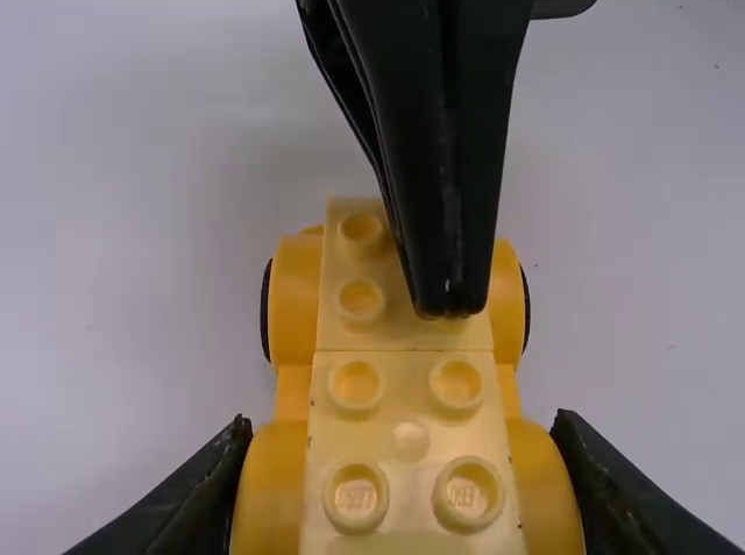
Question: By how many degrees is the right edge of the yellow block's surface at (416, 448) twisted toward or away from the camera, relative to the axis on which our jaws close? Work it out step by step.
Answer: Normal (right, down, forward): [0.04, -0.56, -0.83]
Line between the fingertips: [1.00, -0.01, -0.03]
Result: Away by 4 degrees.

